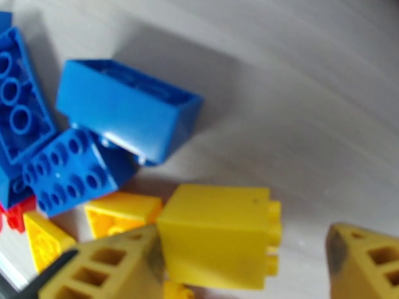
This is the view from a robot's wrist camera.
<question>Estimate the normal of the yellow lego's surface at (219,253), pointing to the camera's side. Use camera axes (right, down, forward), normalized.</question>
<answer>[-0.26, 0.24, -0.94]</answer>
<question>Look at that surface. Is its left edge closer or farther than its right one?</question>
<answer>Farther</answer>
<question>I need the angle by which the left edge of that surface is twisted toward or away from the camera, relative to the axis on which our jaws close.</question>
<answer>4° away from the camera</answer>
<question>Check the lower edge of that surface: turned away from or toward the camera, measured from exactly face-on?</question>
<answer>Away from the camera</answer>
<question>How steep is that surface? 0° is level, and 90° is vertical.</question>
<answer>4°</answer>
